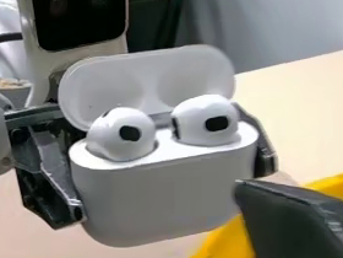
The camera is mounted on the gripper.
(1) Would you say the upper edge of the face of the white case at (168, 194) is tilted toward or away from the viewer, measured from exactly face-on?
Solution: toward
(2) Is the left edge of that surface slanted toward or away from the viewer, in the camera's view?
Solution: toward
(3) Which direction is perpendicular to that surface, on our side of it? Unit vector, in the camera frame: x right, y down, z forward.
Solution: x=0.34, y=0.37, z=-0.86
